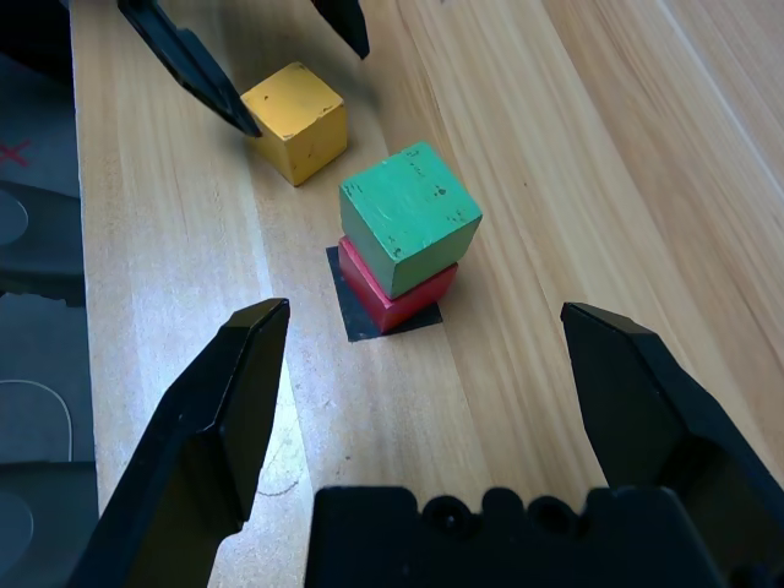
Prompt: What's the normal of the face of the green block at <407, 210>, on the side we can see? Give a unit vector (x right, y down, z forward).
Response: (0.03, -0.41, -0.91)

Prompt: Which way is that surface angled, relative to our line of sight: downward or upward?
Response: Upward

